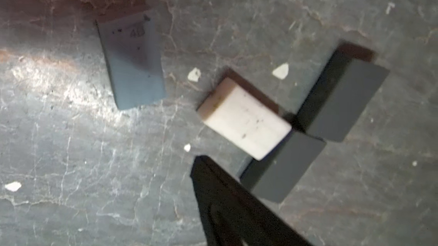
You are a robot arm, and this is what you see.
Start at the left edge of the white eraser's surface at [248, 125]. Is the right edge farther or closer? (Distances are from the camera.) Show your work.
Normal (right, down, forward): x=0.49, y=0.56, z=-0.66
Result: farther
